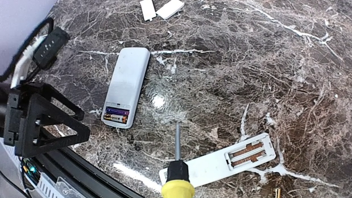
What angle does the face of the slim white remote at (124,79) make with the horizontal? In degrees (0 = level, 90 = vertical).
1°
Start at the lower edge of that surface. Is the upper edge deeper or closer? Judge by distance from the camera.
deeper
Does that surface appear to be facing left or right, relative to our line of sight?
left
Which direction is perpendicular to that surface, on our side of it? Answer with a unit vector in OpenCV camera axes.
[-0.24, -0.31, -0.92]
